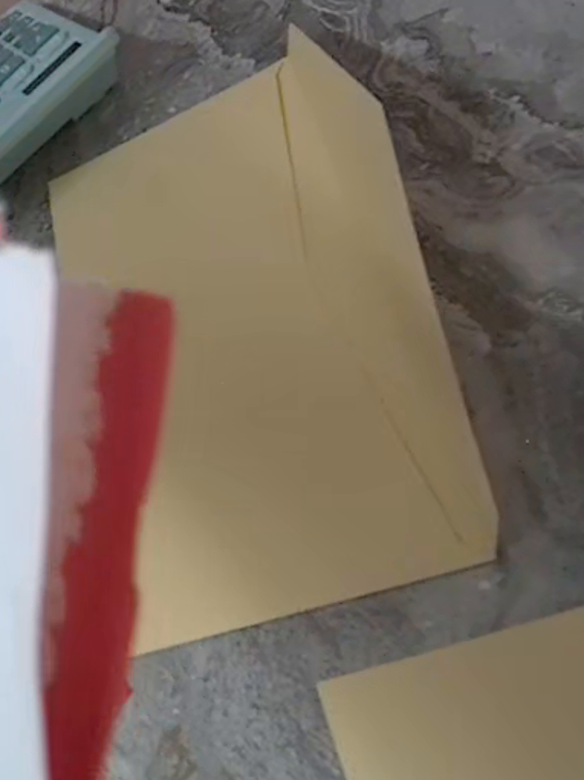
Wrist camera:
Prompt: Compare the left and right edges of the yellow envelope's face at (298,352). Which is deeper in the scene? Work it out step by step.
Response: Normal (right, down, forward): [-0.35, -0.52, -0.78]
Result: Left.

